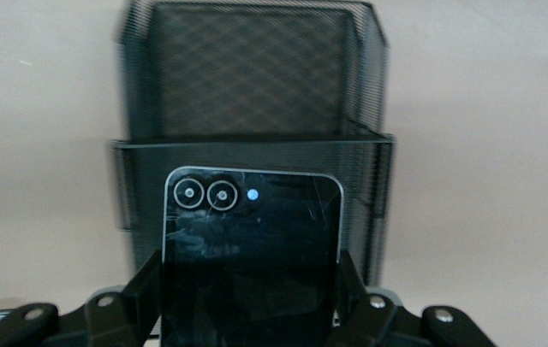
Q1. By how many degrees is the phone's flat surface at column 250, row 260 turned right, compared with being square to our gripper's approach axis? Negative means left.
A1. 1

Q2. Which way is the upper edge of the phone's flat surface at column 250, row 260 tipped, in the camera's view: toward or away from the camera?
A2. toward

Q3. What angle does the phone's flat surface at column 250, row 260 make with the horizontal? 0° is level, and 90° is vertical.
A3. 10°

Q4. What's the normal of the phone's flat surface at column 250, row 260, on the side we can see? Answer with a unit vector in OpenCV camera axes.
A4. x=0.03, y=0.19, z=-0.98

